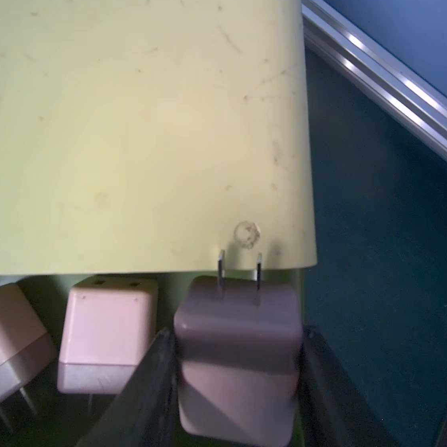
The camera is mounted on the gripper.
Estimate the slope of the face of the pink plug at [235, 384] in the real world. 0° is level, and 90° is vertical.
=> 16 degrees
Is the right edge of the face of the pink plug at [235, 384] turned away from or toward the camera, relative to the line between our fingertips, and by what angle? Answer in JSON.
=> {"direction": "toward", "degrees": 4}
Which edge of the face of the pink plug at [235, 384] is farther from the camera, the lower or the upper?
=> lower
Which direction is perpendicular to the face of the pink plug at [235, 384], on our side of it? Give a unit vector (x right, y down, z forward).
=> (-0.08, 0.10, -0.99)
